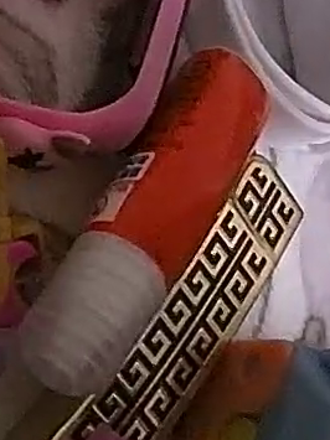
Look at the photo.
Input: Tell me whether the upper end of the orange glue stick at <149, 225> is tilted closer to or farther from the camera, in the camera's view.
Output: farther
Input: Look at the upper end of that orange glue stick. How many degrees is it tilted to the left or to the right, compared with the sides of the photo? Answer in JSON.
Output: {"direction": "right", "degrees": 29}
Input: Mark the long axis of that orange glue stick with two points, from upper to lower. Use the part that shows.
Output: <235, 54> and <49, 388>
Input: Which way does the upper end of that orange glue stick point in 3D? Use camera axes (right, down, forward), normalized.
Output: x=0.47, y=-0.81, z=0.35
